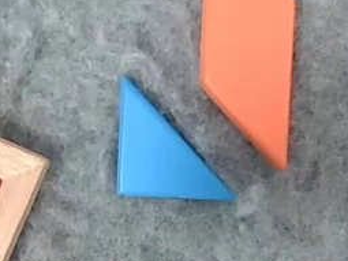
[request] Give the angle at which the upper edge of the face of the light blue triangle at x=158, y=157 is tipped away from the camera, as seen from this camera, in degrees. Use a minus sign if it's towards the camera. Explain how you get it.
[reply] Normal (right, down, forward): (0.06, 0.01, -1.00)
Result: -3
